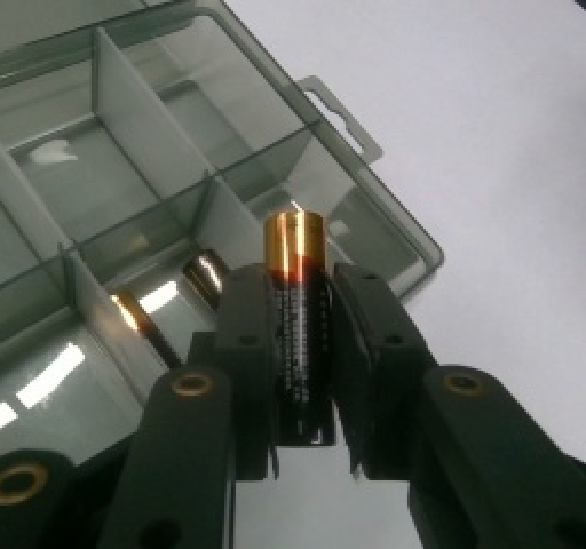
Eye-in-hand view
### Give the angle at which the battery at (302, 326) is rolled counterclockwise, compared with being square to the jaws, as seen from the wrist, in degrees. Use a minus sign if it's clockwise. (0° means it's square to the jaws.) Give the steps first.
Ends: upper (293, 212); lower (310, 445)
Axis, lower to upper (right, down, forward): x=-0.07, y=-0.99, z=0.11
Fingers: x=-0.08, y=-0.30, z=0.95
Result: 4

